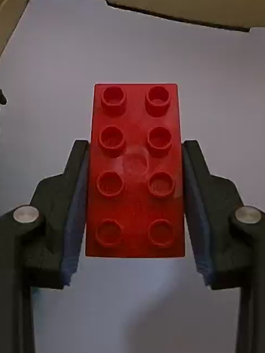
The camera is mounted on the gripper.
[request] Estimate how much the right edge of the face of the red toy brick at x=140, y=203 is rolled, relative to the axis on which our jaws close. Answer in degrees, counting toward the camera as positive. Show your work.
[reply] Normal (right, down, forward): (-0.05, -0.14, -0.99)
Line between the fingertips: (1.00, 0.00, 0.00)
Result: 3
